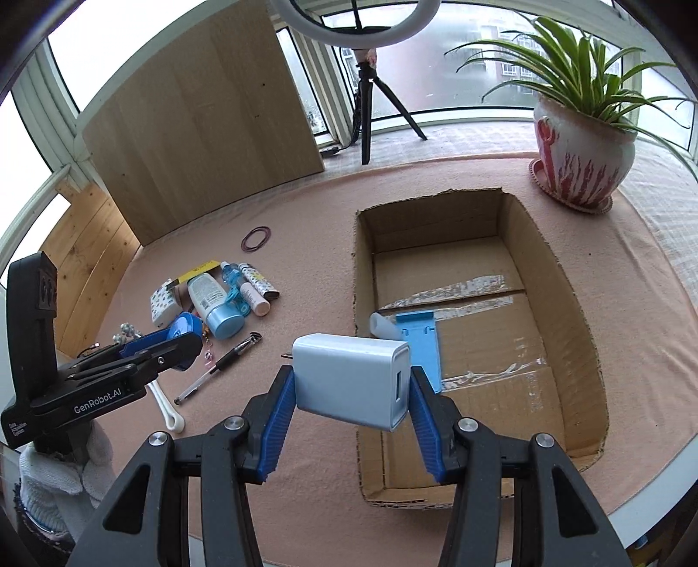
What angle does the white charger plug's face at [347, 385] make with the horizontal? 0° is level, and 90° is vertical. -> 32 deg
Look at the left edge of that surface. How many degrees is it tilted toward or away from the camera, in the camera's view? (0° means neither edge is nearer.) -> 25 deg away
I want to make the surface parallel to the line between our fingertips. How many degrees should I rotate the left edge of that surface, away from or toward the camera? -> Turn it 24 deg toward the camera
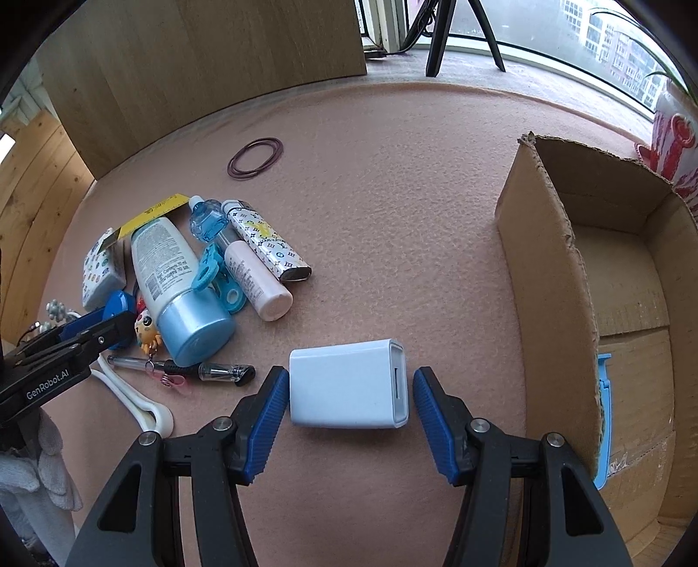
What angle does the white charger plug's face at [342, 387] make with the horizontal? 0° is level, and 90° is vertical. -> 11 deg
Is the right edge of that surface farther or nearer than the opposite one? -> Nearer
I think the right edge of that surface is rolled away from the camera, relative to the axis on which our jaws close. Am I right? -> No
